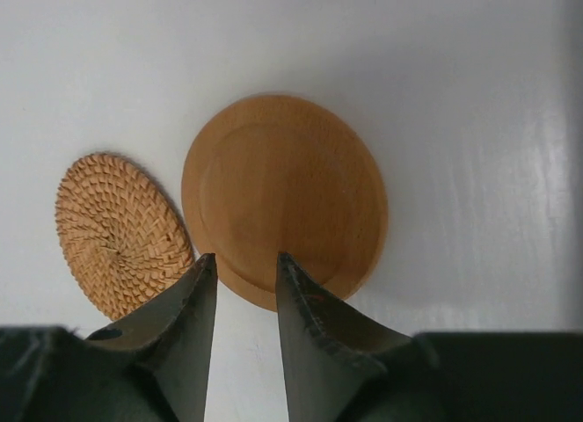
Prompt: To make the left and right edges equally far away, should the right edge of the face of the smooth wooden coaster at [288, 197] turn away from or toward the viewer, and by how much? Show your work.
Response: Normal (right, down, forward): x=-0.41, y=0.29, z=-0.87
Result: turn it 25° away from the viewer

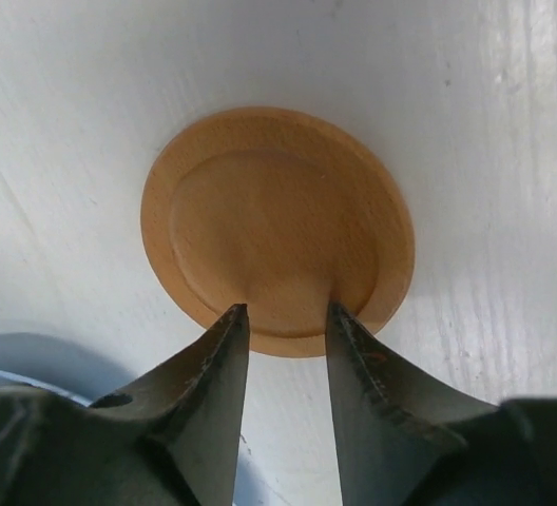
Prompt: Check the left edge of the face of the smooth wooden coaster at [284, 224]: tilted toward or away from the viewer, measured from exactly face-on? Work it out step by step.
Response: Normal (right, down, forward): x=-0.28, y=0.50, z=-0.82
Result: away from the viewer

